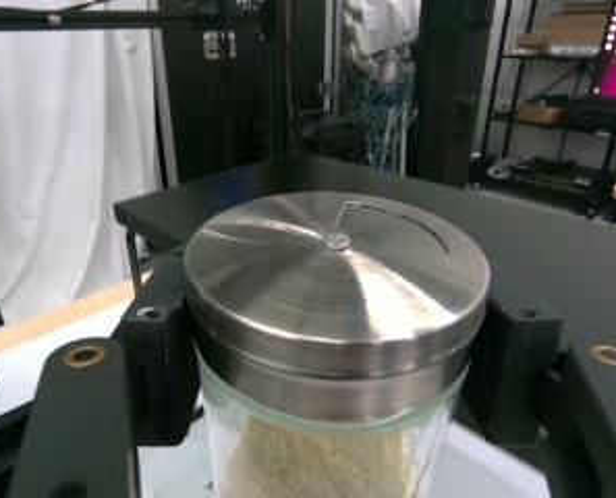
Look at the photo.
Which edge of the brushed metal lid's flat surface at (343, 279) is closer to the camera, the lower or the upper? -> Lower
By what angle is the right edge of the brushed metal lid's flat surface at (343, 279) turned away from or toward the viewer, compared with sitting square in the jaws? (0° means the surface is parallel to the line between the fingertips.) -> 0 degrees
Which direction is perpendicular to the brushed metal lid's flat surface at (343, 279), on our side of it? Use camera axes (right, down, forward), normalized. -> [0.05, -0.86, -0.51]
